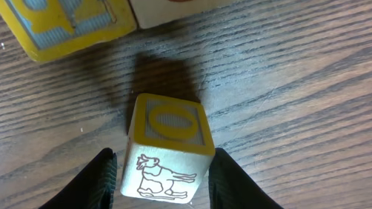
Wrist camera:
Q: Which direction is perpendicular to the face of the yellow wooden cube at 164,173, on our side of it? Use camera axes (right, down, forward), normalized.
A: [0.09, 0.55, -0.83]
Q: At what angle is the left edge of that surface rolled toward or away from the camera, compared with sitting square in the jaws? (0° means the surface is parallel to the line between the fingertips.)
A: 0°
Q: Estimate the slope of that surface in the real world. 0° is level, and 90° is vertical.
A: 4°
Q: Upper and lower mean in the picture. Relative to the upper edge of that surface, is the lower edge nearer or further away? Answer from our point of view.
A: further away
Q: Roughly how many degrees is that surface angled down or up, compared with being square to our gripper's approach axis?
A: 0°
